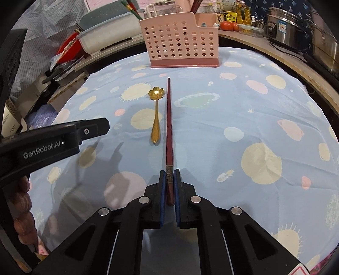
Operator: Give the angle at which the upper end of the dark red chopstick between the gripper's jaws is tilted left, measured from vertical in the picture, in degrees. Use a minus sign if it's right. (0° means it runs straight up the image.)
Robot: 1
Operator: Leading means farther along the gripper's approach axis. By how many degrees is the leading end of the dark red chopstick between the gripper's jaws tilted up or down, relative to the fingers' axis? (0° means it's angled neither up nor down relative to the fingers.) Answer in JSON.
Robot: {"direction": "up", "degrees": 36}
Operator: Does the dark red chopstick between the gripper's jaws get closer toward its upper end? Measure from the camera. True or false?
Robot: false
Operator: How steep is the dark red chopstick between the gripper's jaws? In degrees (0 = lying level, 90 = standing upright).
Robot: 2 deg
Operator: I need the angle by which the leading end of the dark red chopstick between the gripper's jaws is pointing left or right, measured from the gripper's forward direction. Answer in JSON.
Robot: {"direction": "left", "degrees": 1}
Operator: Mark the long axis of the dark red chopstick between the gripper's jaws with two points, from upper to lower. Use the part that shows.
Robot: 168,77 and 170,205
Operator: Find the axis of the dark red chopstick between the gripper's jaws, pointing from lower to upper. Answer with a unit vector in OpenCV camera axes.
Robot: x=-0.01, y=-0.76, z=0.66
